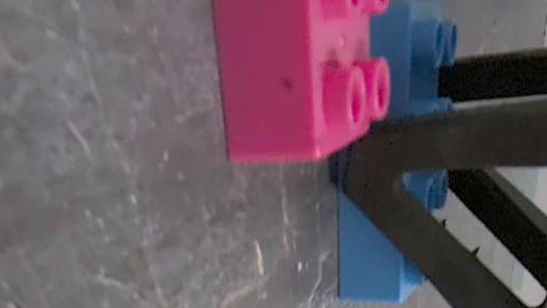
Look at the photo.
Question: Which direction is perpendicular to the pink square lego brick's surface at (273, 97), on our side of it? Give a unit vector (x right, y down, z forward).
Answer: [-0.31, 0.21, -0.93]

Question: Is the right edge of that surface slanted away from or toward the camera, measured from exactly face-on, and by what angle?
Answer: 18 deg toward

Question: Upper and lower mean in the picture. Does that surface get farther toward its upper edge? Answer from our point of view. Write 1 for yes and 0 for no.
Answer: 0

